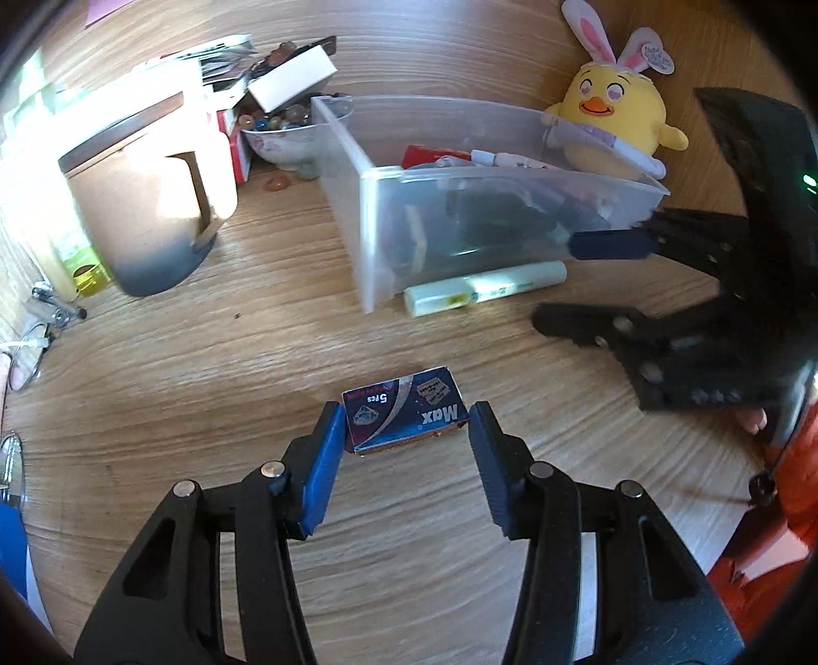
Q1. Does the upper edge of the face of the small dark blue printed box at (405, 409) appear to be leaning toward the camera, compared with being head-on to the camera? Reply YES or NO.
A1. NO

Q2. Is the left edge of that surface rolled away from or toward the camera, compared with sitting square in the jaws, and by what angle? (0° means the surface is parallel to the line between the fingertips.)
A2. toward by 3 degrees

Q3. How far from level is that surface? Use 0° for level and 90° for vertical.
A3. 2 degrees

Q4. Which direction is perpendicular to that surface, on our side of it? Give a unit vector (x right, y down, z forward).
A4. x=0.07, y=-0.60, z=-0.80

